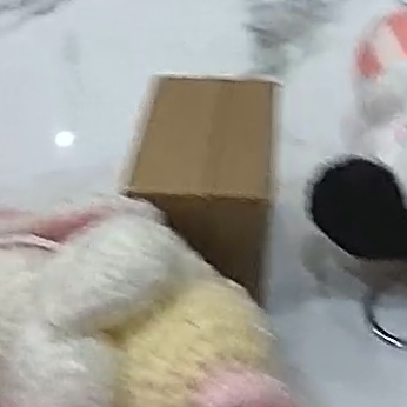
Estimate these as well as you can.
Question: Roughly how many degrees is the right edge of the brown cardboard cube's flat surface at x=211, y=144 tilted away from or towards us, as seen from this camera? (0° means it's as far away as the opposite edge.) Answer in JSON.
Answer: {"direction": "towards", "degrees": 3}

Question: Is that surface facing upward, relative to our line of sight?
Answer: yes

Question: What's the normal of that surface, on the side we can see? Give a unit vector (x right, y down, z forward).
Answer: (-0.04, -0.70, -0.71)

